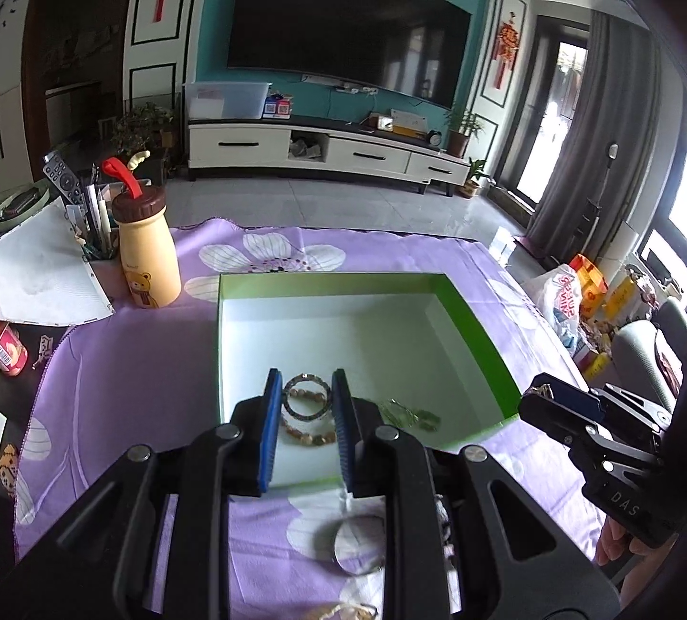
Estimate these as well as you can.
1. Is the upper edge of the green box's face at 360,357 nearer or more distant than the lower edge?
more distant
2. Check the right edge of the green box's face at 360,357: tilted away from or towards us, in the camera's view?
away
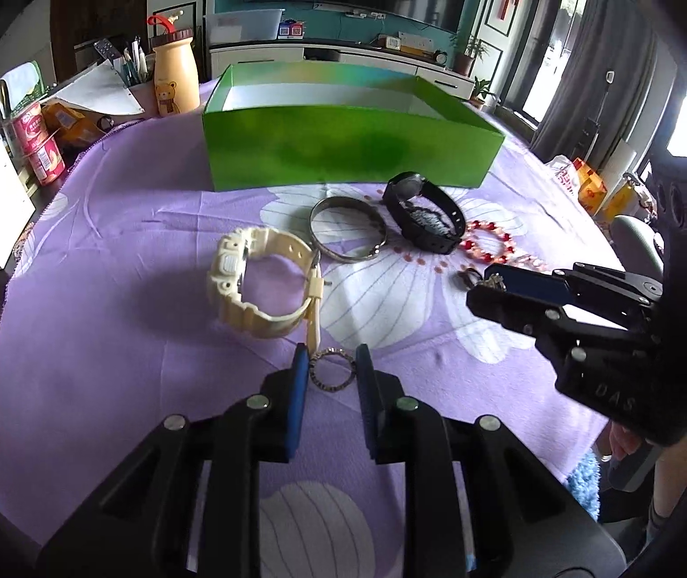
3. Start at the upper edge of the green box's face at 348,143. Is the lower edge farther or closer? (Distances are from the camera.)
farther
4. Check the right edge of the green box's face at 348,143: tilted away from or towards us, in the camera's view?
away
